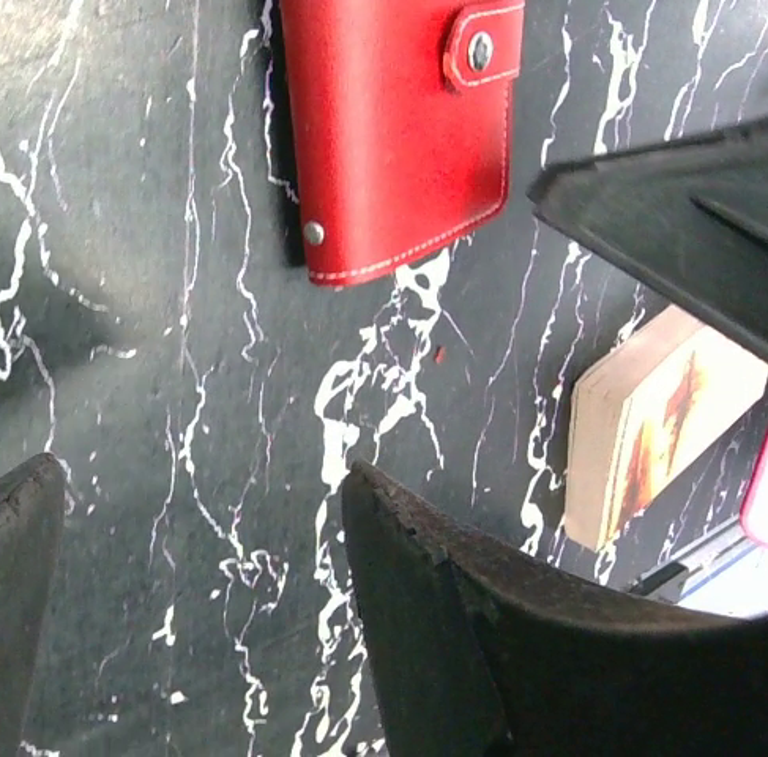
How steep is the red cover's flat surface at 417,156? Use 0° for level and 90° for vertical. 2°
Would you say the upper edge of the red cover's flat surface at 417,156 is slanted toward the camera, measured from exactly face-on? yes
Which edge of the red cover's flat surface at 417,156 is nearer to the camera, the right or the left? left
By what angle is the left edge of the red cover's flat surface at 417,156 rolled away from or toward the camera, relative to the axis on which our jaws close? 35° toward
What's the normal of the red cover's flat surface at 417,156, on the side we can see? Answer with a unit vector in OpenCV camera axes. x=0.74, y=0.32, z=-0.59
